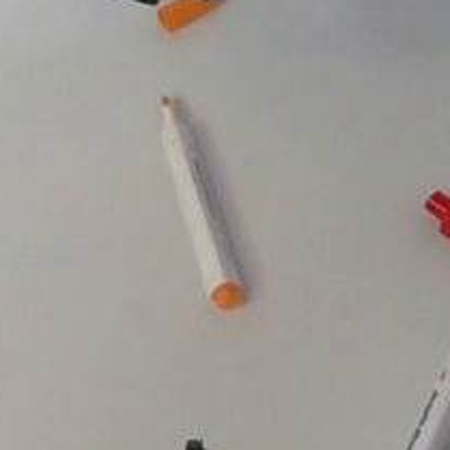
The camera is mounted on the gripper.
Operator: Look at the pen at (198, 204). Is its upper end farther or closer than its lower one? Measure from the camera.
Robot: Farther.
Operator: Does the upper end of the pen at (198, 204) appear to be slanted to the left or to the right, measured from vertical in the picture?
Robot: Left.
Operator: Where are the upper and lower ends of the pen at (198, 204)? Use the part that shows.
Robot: (163, 98) and (232, 308)
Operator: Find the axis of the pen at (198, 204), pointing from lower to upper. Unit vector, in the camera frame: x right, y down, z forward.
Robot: x=-0.28, y=-0.80, z=0.52
